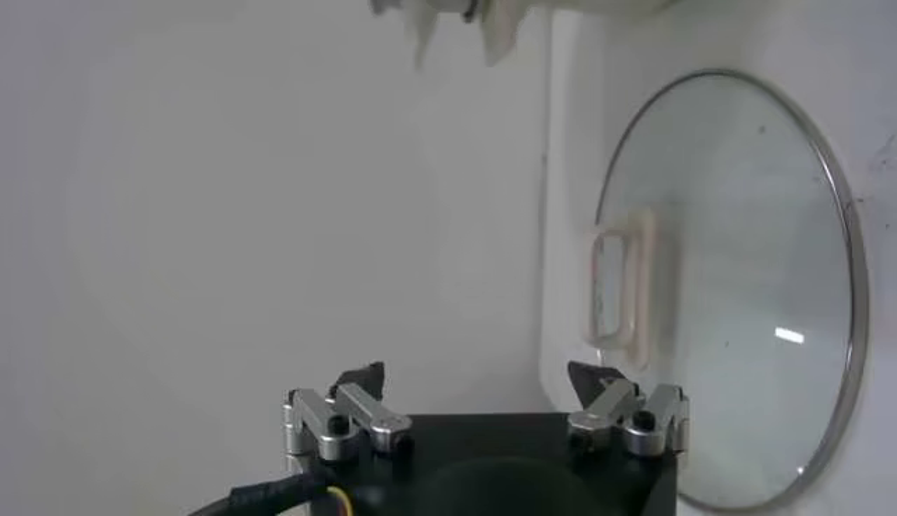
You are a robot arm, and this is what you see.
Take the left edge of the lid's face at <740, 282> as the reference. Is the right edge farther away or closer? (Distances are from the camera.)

Closer

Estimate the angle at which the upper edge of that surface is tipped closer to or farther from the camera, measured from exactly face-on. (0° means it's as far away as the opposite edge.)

3 deg closer

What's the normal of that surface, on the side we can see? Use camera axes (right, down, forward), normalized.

x=-1.00, y=0.01, z=-0.09

